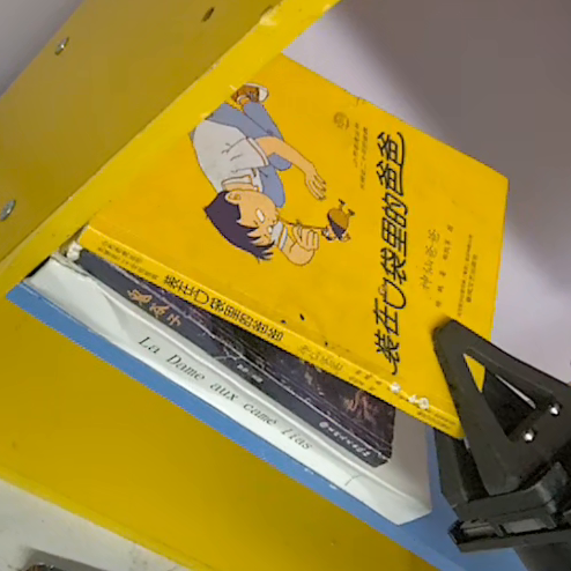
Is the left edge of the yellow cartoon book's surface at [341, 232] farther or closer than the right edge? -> Closer
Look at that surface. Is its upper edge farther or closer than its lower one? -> Farther
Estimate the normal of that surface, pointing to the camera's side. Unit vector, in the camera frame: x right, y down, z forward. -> x=0.43, y=-0.44, z=-0.79
